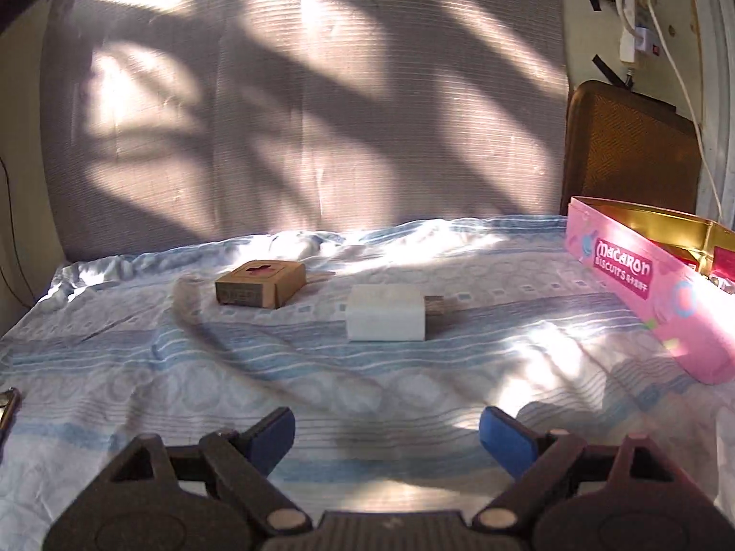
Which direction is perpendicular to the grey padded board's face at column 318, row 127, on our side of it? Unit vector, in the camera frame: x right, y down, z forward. x=0.10, y=0.40, z=-0.91
